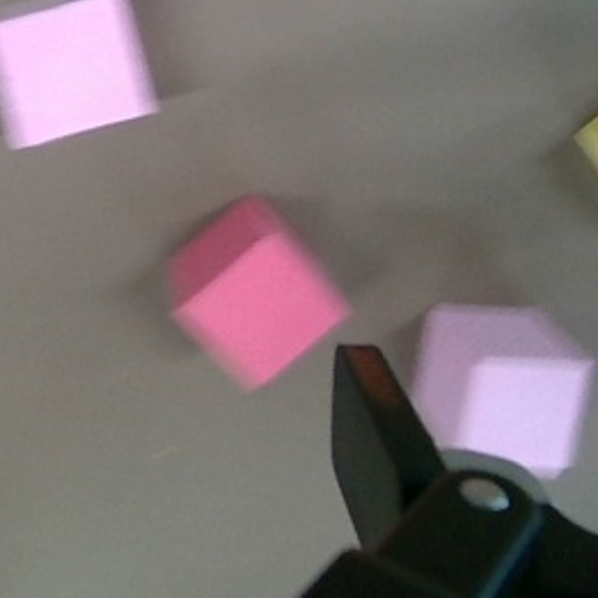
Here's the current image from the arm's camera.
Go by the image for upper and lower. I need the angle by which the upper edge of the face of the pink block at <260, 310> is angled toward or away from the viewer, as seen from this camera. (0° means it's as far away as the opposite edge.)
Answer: Toward the viewer by 28 degrees.
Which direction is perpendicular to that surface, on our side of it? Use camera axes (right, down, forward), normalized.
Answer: [0.25, 0.44, -0.86]
